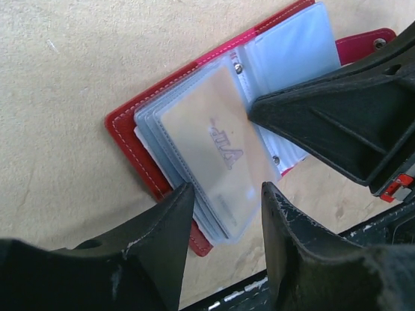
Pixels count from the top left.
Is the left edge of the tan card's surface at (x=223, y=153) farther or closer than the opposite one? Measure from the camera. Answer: closer
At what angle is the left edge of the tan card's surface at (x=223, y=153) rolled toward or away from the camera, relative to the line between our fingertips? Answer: toward the camera by 45 deg
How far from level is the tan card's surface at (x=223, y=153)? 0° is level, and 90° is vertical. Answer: 9 deg
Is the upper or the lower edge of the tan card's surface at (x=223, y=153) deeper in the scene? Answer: the lower edge
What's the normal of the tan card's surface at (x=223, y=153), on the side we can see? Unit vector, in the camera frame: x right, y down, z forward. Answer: (0.62, 0.14, -0.77)
